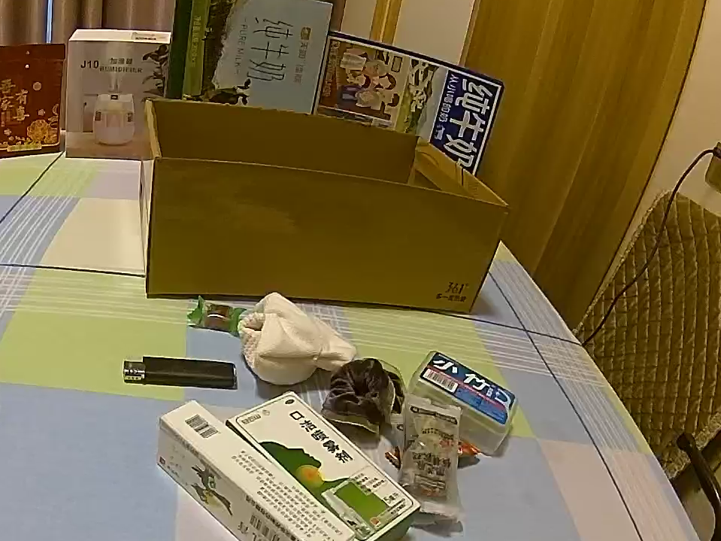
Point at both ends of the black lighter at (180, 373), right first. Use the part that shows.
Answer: (237, 376) and (122, 370)
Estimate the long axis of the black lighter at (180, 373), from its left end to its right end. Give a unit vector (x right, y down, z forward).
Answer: (0.92, 0.13, 0.36)
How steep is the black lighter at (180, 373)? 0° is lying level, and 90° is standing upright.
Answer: 0°
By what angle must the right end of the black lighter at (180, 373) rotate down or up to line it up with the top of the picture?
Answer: turn it 3° up
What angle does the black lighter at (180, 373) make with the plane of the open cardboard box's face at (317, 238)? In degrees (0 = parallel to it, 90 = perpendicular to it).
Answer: 5°
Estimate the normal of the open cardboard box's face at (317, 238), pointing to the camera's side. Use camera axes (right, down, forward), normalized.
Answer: (0.33, 0.52, -0.79)
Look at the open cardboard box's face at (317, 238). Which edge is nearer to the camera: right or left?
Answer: the left edge
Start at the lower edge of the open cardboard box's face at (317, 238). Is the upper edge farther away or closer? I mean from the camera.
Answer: closer
